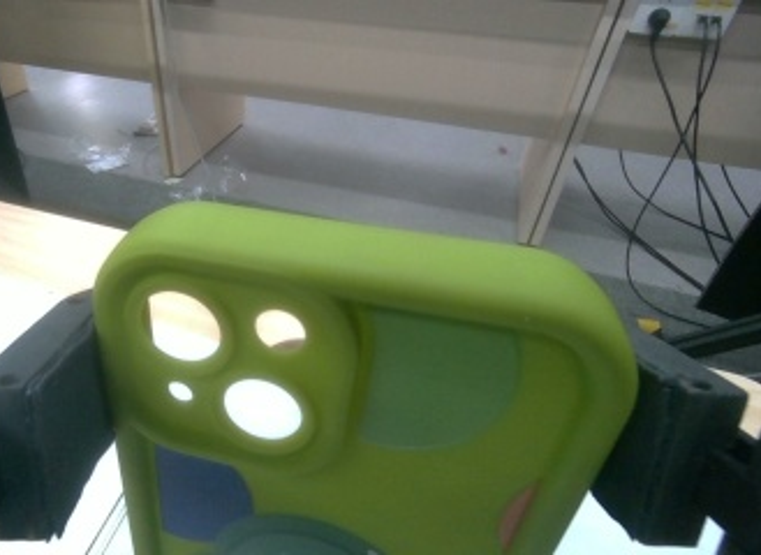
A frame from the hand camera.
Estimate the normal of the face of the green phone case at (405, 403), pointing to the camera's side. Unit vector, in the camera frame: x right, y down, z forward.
x=-0.02, y=0.40, z=-0.91
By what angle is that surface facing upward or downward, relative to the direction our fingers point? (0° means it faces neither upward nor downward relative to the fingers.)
7° down.
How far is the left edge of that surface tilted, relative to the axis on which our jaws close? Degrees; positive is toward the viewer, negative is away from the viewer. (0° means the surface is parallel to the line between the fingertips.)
-12
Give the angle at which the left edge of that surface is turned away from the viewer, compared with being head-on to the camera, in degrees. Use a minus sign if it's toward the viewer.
0
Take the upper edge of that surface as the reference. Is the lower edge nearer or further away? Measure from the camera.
Further away.
